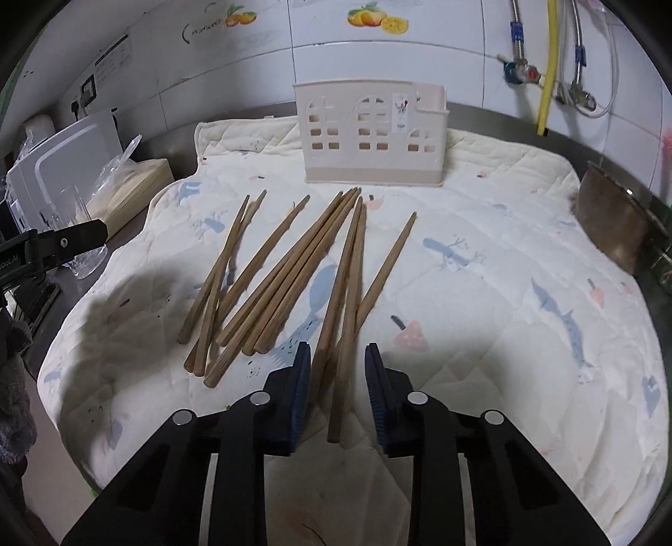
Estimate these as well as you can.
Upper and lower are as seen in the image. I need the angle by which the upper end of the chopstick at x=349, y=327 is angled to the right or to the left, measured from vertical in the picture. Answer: 7 deg right
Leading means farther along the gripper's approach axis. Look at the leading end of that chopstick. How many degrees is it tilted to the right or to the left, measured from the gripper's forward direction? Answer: 9 deg right
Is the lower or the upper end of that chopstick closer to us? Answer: Lower
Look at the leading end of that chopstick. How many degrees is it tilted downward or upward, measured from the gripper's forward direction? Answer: 30 deg up
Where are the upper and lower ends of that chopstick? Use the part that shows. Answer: x=363, y=210 and x=333, y=443
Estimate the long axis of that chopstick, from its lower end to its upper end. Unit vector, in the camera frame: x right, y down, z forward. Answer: [0.13, -0.67, 0.73]
